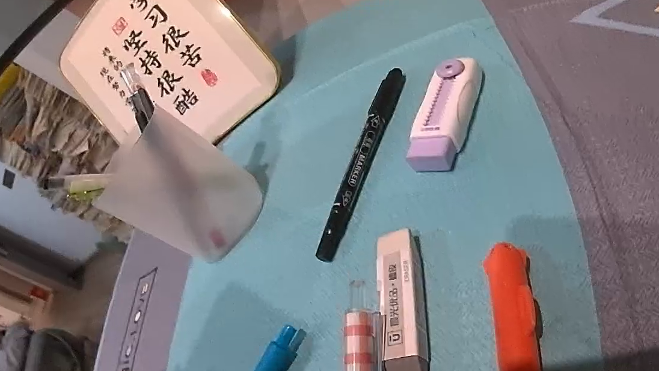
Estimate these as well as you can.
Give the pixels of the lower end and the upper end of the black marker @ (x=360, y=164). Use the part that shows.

(x=324, y=262) and (x=398, y=68)

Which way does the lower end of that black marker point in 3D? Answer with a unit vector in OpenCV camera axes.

x=-0.31, y=0.82, z=-0.48

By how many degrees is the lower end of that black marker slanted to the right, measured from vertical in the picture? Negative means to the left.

-21

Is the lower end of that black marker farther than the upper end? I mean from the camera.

no

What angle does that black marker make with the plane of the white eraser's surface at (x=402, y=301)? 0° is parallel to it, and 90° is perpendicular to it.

2°

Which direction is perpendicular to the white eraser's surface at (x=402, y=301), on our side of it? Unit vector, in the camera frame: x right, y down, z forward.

x=-0.57, y=-0.59, z=-0.56

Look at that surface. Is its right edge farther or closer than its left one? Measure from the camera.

closer

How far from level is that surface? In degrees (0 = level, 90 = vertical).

2°

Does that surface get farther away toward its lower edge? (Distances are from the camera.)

no

